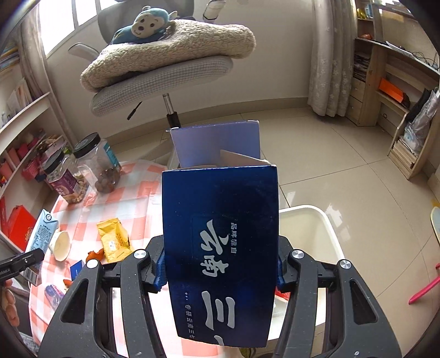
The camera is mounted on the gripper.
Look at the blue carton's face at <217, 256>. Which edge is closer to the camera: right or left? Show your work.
Normal (right, down, forward): (-0.13, -0.17, -0.98)
Result: Right
